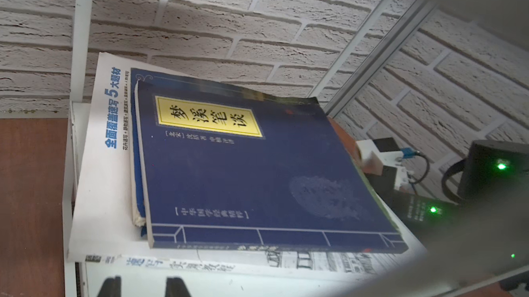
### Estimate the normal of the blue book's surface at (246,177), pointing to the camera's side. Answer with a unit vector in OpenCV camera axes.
(0.51, -0.61, -0.60)

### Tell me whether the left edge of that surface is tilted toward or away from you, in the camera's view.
Toward.

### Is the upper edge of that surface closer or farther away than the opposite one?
Farther away.

